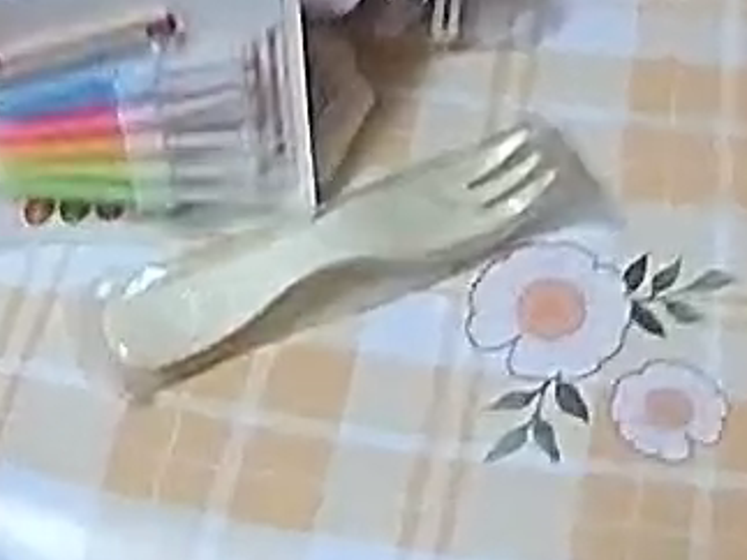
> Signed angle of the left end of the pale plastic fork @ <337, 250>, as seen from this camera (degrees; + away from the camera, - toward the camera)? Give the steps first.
Ends: left <95, 335>; right <578, 157>
Axis, right to left (right, down, forward): [-0.93, 0.35, -0.09]
Result: -4
